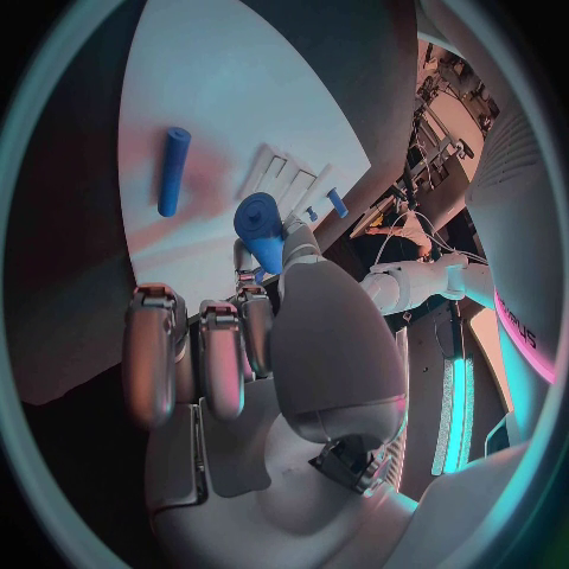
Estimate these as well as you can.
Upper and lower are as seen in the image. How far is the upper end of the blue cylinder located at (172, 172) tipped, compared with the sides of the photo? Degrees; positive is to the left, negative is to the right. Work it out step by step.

Ends: upper (181, 128); lower (167, 216)
Result: -9

